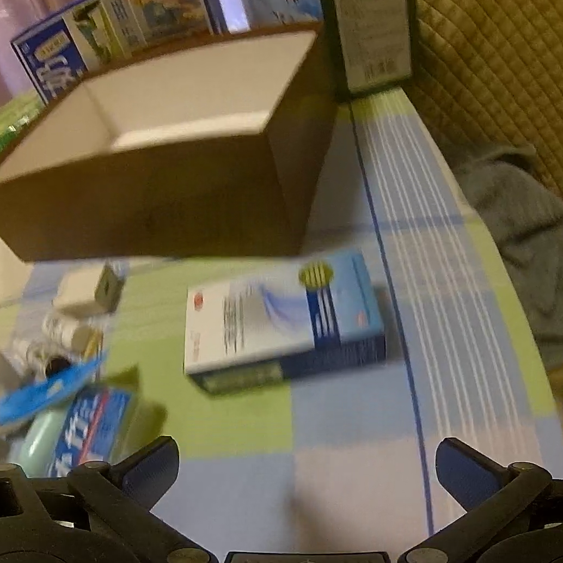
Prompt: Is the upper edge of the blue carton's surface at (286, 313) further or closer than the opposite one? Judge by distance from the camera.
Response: Further.

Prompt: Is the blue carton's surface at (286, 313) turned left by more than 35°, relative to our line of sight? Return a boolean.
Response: False

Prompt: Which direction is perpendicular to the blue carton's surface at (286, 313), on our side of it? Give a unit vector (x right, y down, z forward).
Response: [-0.22, -0.62, -0.76]

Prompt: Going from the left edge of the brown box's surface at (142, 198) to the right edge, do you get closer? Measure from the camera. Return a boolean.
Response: True

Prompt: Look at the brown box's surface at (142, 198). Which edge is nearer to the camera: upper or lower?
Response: Upper.

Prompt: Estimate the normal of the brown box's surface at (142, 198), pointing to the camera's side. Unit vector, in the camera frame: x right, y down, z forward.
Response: [-0.21, 0.79, -0.57]

